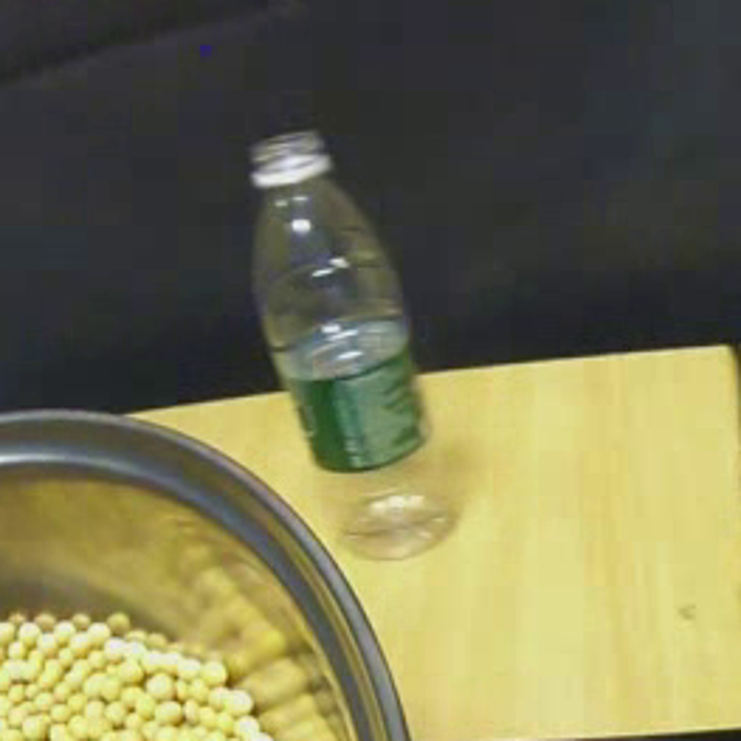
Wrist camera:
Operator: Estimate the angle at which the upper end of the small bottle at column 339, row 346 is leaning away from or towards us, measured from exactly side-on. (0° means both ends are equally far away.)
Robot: 17 degrees towards
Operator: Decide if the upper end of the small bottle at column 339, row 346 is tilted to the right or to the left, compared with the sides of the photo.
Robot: left
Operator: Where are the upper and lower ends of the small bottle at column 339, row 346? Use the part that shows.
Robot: column 282, row 135 and column 402, row 556
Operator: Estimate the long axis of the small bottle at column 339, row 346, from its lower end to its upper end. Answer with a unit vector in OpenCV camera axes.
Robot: [-0.23, -0.92, -0.30]
